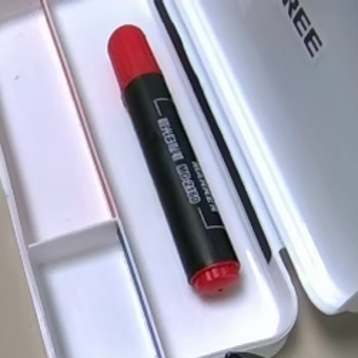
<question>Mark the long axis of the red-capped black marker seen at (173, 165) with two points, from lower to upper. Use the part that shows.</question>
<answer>(221, 292) and (120, 28)</answer>
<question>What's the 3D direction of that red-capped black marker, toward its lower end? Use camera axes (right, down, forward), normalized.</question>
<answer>(0.32, 0.79, -0.52)</answer>
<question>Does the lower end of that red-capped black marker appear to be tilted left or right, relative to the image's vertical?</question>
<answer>Right.</answer>
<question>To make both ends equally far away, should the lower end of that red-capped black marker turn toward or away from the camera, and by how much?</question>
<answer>Turn it 35° away from the camera.</answer>
